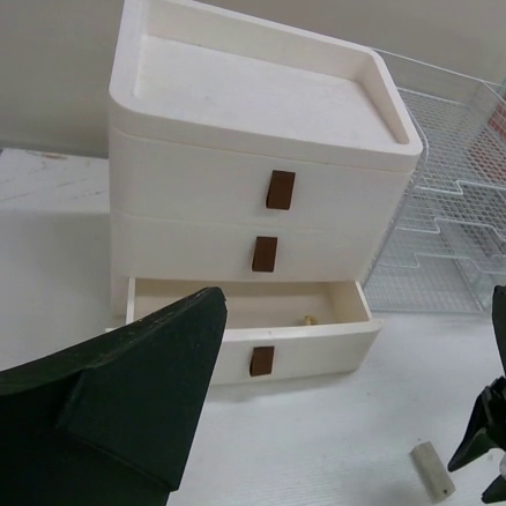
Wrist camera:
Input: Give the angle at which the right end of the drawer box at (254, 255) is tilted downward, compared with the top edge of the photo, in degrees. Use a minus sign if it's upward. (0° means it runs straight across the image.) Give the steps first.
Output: Ends: right (381, 260); left (108, 248)
Result: 3
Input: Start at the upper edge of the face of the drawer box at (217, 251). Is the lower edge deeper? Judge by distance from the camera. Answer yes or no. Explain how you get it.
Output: Normal (right, down, forward): [0.09, 0.69, -0.72]
Result: Yes
